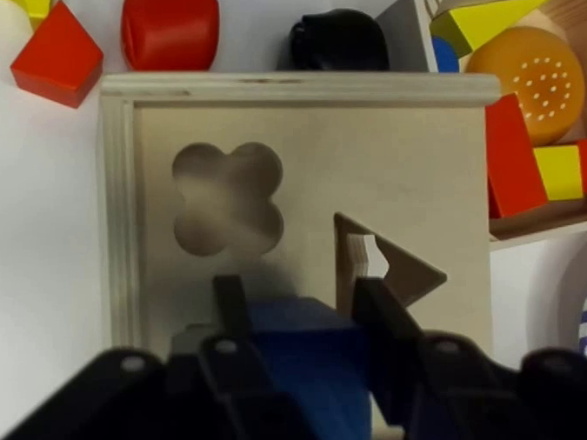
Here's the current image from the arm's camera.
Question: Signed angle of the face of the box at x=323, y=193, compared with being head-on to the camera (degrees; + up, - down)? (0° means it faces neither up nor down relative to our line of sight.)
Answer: -1

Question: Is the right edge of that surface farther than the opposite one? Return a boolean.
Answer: True

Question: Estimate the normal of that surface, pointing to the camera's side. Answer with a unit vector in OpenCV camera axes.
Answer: [0.35, 0.06, -0.94]

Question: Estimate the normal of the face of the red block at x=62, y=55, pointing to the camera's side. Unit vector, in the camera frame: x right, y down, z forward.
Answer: [0.31, -0.02, -0.95]

